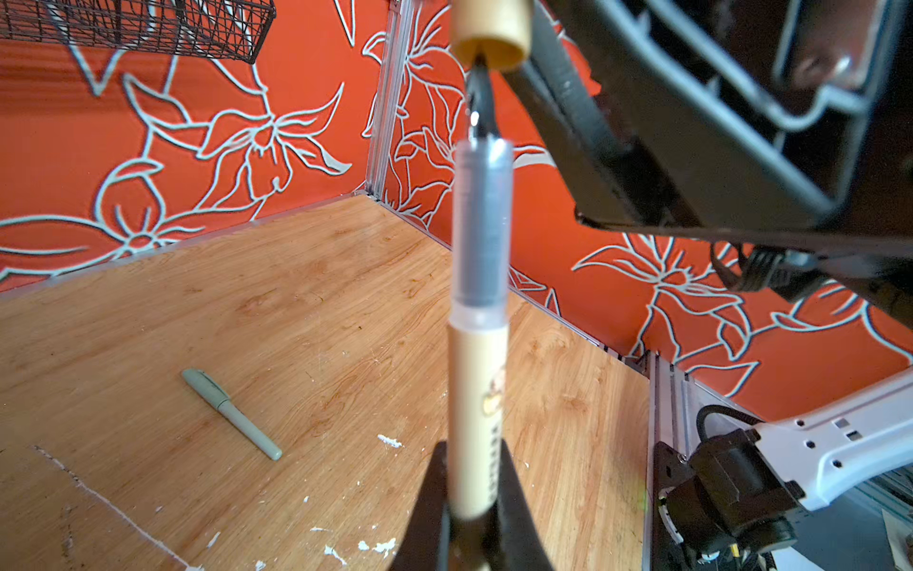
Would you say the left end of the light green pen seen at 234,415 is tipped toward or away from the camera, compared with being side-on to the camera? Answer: Away
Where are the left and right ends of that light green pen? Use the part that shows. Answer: 186,369 and 279,458
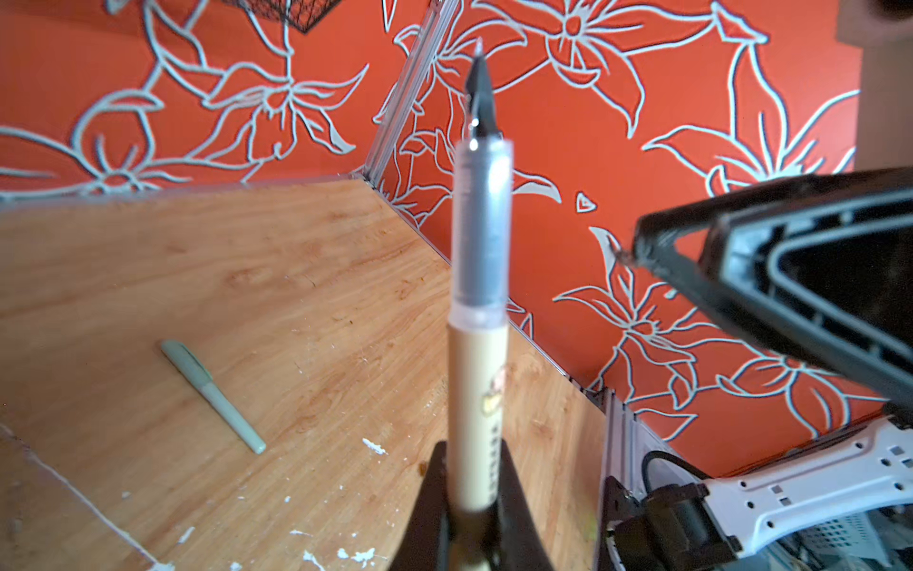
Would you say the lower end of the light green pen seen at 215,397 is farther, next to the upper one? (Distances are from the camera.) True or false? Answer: False
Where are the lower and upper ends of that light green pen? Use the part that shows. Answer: 261,452 and 167,339
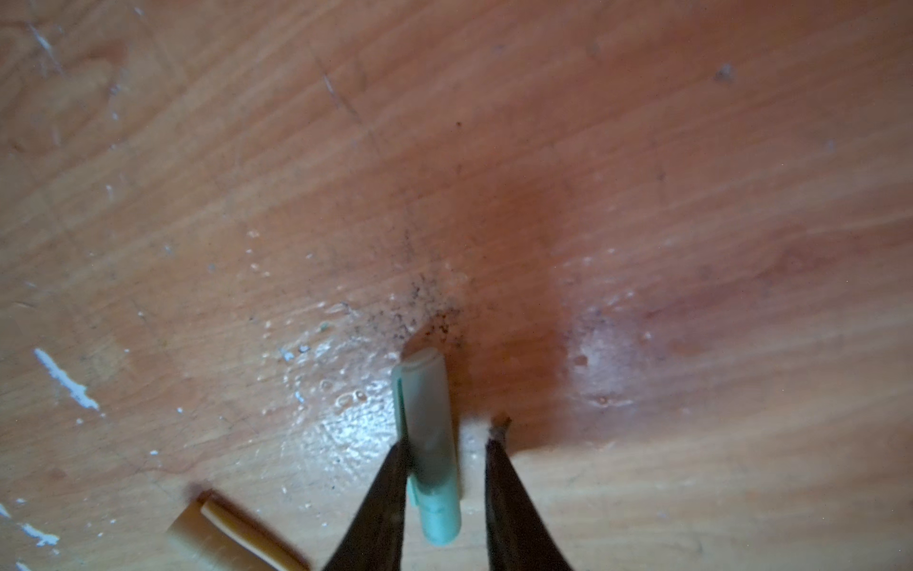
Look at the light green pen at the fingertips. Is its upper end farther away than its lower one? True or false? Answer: False
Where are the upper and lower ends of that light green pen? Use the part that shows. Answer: 412,351 and 445,544
